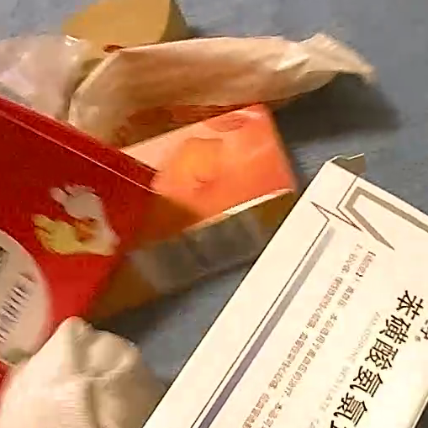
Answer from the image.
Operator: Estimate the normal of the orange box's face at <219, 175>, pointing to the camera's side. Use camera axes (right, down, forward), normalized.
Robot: (-0.27, -0.51, -0.82)
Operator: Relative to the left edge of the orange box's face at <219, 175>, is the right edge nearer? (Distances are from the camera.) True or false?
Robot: true
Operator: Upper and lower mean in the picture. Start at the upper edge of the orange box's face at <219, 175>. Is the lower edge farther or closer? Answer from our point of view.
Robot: closer
